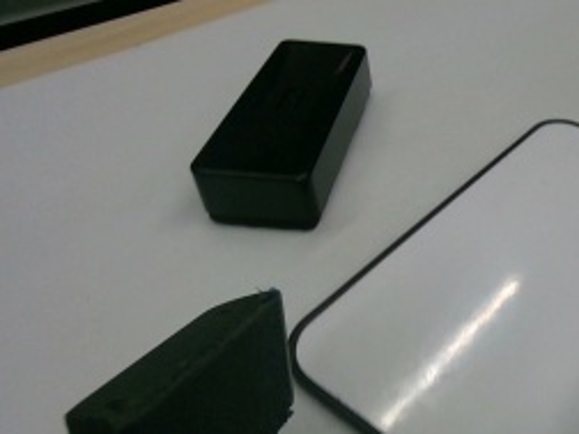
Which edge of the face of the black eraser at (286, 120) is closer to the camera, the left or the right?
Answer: Right
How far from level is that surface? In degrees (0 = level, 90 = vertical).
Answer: 1°
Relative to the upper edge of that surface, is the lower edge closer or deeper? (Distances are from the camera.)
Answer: Closer
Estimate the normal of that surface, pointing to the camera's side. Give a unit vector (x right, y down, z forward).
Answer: (-0.18, -0.74, -0.65)
